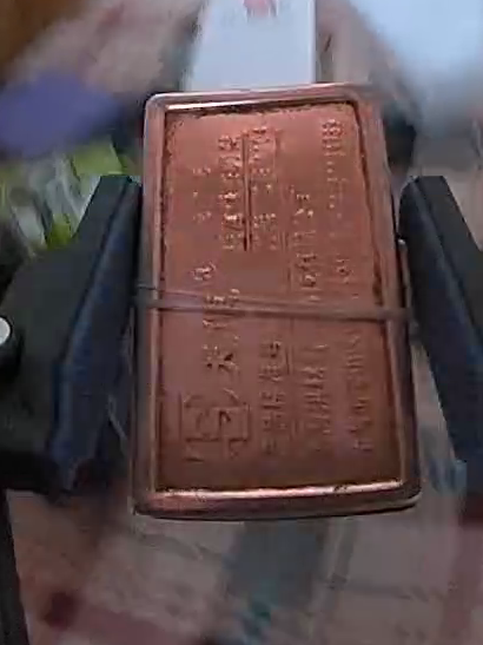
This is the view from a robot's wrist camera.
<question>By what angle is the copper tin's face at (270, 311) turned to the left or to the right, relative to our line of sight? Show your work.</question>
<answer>Normal (right, down, forward): [-0.08, -0.29, -0.95]
Result: 3 degrees to the left</answer>
